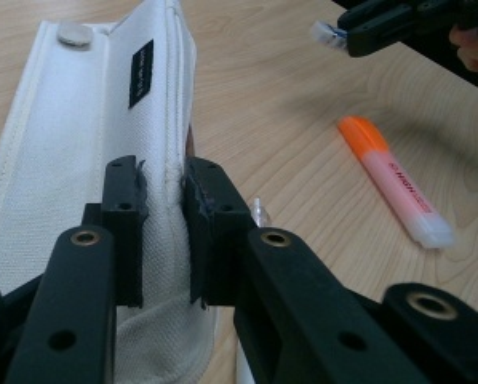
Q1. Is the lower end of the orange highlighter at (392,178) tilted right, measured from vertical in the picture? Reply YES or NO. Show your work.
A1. Ends: lower (441,249); upper (348,115)
Result: YES

